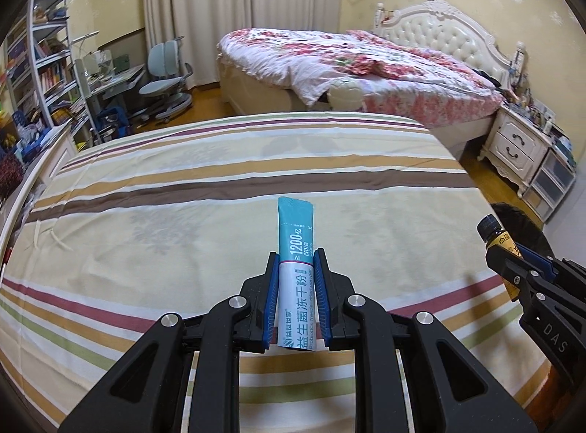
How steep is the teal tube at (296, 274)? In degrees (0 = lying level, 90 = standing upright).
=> 1°.
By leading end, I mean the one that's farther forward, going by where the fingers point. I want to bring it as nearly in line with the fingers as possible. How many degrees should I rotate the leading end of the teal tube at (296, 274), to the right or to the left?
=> 0°.
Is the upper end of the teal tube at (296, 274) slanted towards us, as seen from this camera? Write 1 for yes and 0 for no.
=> 0
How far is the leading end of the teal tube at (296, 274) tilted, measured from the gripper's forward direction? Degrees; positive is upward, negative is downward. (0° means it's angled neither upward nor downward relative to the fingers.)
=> 31
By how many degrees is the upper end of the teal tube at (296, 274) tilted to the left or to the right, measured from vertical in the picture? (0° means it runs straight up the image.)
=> 0°.
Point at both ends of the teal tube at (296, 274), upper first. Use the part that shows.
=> (295, 197) and (296, 350)
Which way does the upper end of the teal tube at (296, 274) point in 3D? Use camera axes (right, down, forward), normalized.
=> [0.01, -0.76, 0.65]
